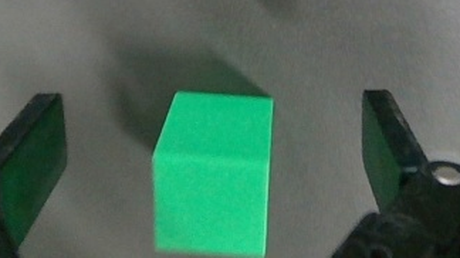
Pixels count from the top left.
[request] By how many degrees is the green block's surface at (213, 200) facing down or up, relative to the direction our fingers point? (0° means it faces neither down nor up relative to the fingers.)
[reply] 7 deg down
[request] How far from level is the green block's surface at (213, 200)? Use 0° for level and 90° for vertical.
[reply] 2 deg
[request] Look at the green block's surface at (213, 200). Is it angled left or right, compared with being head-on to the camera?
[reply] left
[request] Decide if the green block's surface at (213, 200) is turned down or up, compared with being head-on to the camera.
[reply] down
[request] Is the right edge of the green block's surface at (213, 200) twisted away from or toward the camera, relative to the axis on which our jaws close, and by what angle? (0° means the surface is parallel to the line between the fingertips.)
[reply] 4 deg toward
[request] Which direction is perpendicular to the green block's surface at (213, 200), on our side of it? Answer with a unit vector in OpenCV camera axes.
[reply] [-0.10, 0.53, -0.84]
